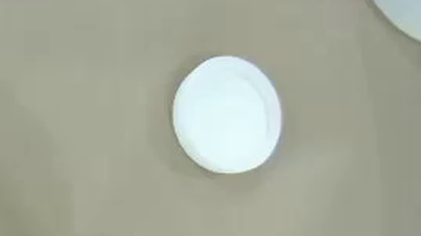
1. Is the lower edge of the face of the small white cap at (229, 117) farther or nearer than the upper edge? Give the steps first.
Normal (right, down, forward): (0.45, -0.22, -0.87)
Result: nearer
